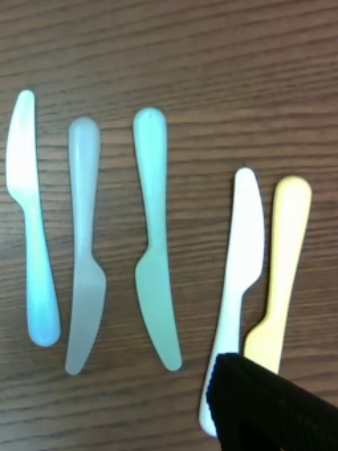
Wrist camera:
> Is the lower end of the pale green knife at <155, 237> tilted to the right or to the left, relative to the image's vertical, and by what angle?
Right by 2°
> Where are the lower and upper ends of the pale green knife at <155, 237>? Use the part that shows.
<159, 369> and <150, 107>
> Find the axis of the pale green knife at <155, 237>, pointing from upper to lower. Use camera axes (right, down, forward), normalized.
(0.03, 1.00, -0.01)
